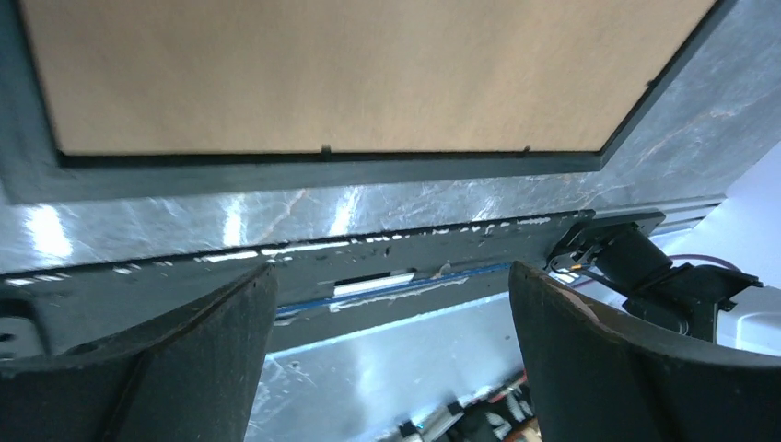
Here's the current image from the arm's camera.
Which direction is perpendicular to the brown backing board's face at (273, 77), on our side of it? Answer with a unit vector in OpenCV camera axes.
(0.47, 0.69, -0.55)
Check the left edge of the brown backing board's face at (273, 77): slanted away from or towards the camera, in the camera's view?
Towards
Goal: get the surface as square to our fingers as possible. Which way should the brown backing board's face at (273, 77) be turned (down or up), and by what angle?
Turn it up by 1 deg
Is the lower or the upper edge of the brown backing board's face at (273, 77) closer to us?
Upper
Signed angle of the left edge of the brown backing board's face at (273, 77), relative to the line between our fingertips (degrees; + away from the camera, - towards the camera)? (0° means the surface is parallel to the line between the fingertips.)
-28
